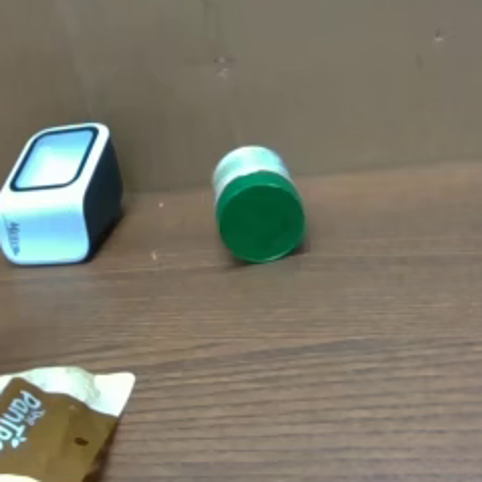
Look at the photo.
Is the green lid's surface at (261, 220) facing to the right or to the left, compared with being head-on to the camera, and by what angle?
right by 3°
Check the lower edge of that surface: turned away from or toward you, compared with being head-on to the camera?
away
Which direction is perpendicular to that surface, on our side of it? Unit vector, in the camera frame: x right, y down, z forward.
x=0.02, y=0.51, z=-0.86
